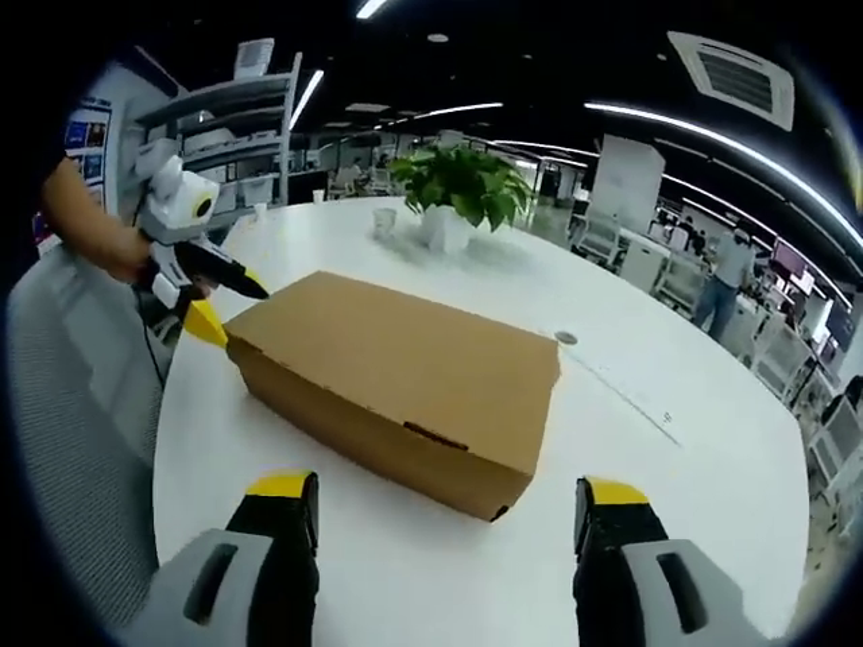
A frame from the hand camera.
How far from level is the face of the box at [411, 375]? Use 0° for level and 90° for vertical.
0 degrees

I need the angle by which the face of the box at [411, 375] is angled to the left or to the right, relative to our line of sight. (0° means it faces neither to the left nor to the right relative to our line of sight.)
Right by 3 degrees

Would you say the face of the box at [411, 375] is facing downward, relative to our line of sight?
No

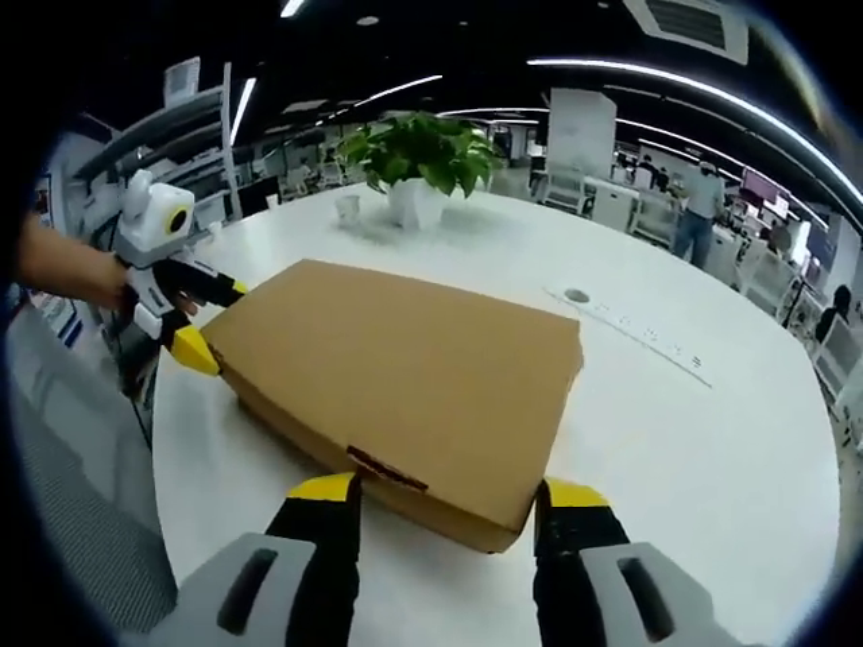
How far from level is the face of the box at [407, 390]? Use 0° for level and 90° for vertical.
1 degree

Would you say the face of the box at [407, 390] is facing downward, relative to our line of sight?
No

